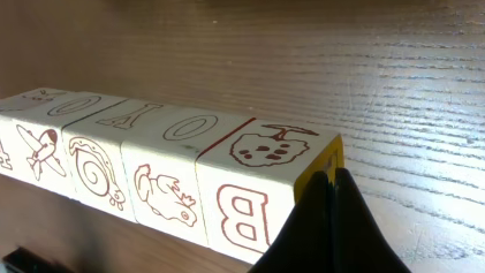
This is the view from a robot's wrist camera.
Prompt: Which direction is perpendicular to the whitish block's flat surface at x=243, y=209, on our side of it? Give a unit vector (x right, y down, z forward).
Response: (-0.58, 0.41, -0.70)

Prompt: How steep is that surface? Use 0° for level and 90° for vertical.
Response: 3°

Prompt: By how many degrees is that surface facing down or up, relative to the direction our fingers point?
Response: 8° up

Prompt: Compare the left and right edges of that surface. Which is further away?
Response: Left

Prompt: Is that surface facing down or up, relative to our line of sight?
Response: Down

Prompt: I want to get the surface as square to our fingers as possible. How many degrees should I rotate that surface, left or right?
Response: Turn it 25° right

